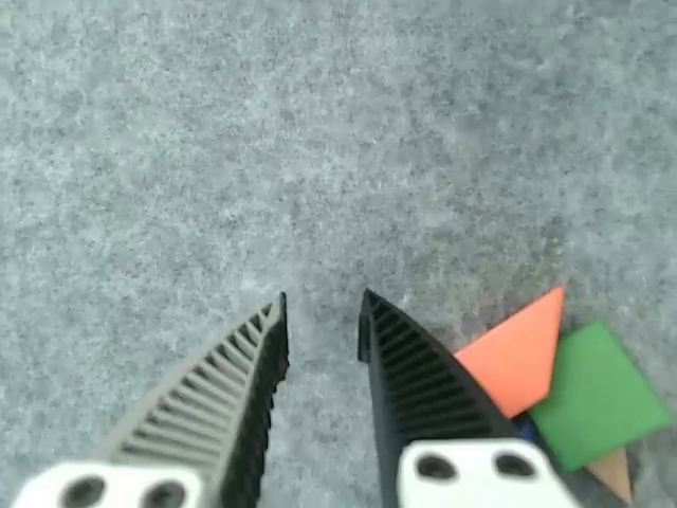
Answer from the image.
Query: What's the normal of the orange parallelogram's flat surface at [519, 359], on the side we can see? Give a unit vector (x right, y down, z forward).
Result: [-0.42, -0.31, -0.86]
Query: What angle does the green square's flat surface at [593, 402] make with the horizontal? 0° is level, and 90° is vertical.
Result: 22°
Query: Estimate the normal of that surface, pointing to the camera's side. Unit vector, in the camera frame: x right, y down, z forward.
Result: [-0.31, -0.31, -0.90]
